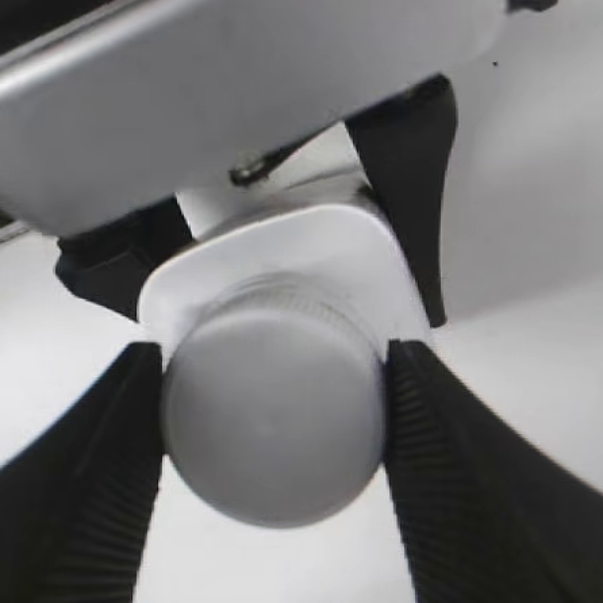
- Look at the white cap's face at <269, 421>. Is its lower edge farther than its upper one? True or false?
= True.
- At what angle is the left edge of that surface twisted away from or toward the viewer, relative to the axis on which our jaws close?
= Away from the viewer by 8°.
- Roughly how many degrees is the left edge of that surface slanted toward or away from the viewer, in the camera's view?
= Away from the viewer by 8°.
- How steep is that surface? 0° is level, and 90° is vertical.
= 2°.
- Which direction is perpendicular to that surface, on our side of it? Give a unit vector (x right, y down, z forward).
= x=-0.08, y=0.23, z=-0.97
